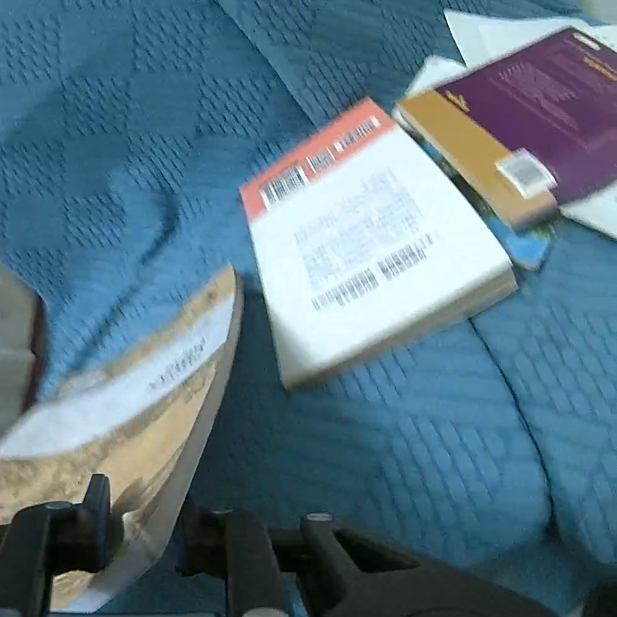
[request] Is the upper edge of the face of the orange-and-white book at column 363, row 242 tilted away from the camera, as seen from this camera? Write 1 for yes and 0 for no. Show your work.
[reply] Normal (right, down, forward): [-0.49, -0.52, -0.71]
Result: 1
